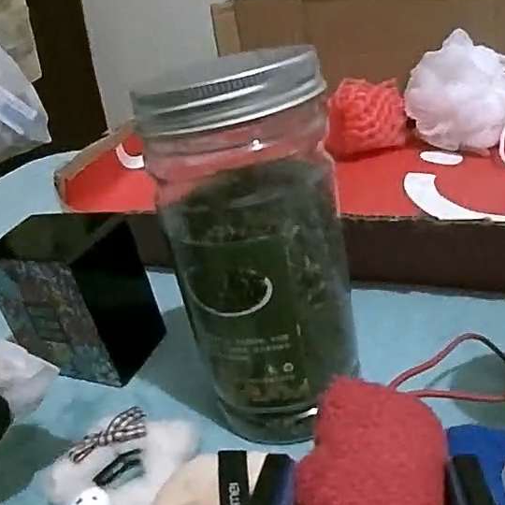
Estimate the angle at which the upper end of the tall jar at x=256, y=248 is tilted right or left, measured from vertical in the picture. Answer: 11° left
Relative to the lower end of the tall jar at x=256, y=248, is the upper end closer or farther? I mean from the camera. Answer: closer
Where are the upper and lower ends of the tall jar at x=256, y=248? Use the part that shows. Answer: x=221, y=57 and x=299, y=439
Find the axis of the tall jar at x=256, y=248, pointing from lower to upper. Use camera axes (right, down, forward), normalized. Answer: [-0.19, -0.89, -0.42]
